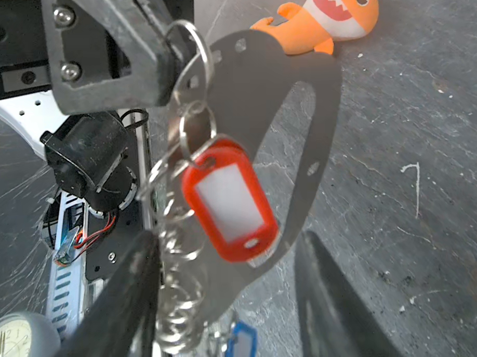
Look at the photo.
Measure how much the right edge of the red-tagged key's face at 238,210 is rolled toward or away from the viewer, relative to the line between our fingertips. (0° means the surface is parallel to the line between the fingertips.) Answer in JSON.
{"direction": "none", "degrees": 0}
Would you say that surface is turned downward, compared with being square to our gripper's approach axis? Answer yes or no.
No
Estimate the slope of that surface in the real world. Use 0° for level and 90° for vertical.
55 degrees
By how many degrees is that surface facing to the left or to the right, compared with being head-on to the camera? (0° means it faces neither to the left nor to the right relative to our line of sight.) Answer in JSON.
{"direction": "right", "degrees": 2}
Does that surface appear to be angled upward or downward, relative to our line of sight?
Down
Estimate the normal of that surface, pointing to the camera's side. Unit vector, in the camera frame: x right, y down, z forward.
(0.04, 0.38, -0.92)
